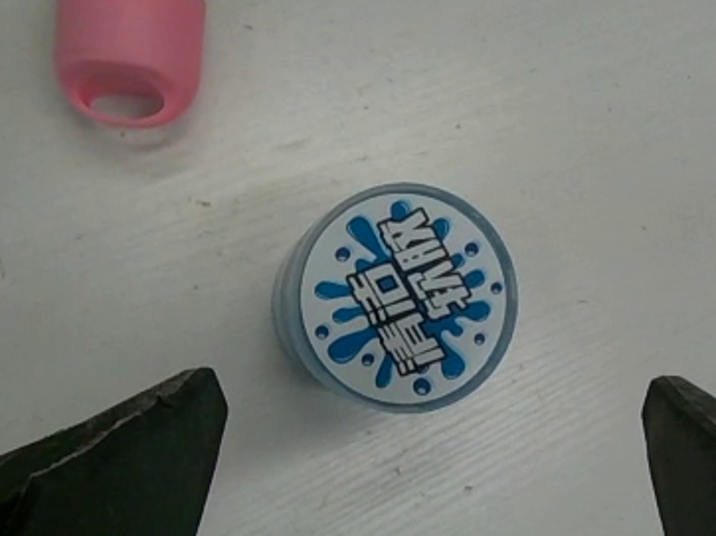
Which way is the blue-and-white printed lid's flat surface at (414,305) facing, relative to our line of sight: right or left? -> right
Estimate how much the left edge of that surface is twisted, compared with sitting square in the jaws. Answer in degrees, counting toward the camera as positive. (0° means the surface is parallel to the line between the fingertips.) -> 18
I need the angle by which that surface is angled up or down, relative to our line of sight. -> 1° up
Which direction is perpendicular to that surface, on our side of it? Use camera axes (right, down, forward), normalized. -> x=0.18, y=-0.06, z=-0.98
